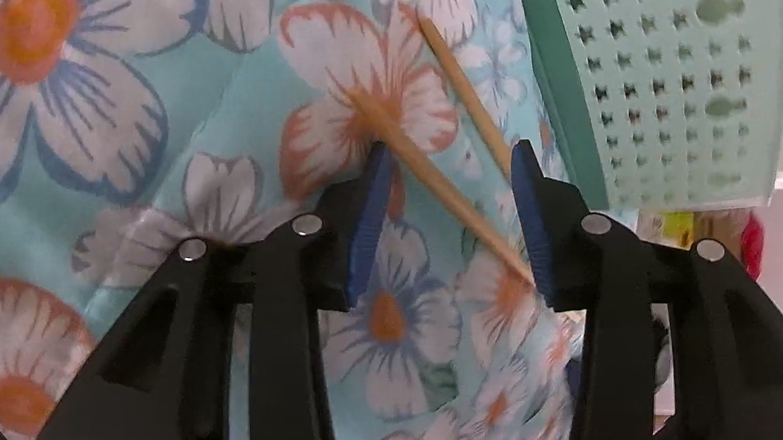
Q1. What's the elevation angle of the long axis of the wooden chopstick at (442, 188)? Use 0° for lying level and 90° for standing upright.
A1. 6 deg

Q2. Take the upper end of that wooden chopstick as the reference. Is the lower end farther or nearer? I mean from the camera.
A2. farther

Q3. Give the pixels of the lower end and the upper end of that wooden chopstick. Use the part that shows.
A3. (536, 282) and (353, 88)

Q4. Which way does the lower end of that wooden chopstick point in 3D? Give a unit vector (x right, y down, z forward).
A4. (0.59, 0.54, 0.60)

